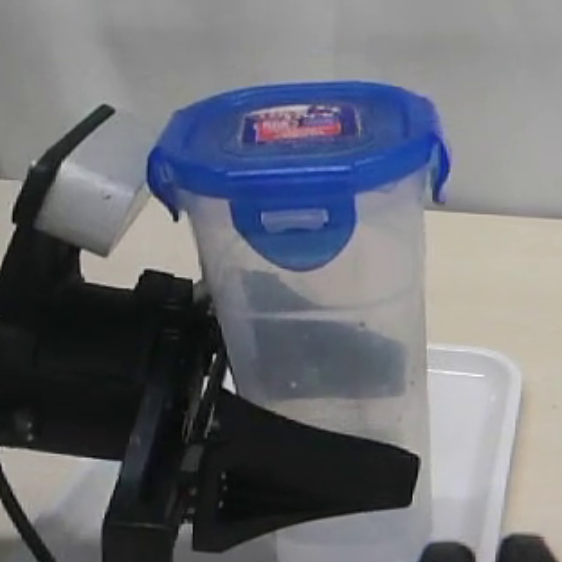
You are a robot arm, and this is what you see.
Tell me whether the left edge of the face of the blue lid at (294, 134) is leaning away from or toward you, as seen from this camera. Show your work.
Normal (right, down, forward): [-0.13, -0.87, -0.47]
Result: away

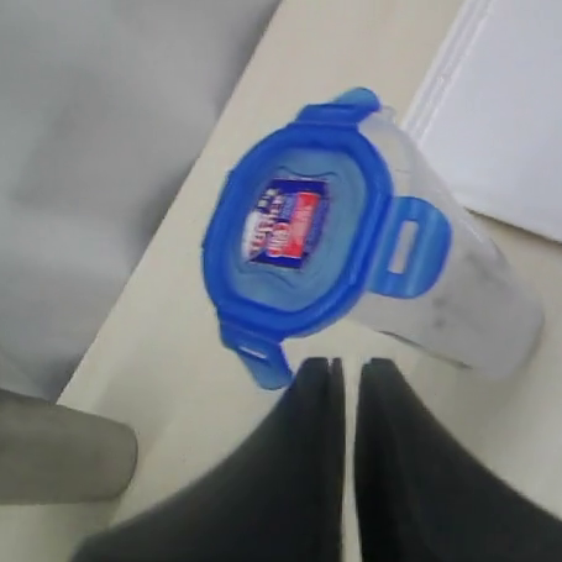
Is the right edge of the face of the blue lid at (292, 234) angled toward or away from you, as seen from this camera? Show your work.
Normal (right, down, forward): [-0.64, -0.29, -0.71]
Result: toward

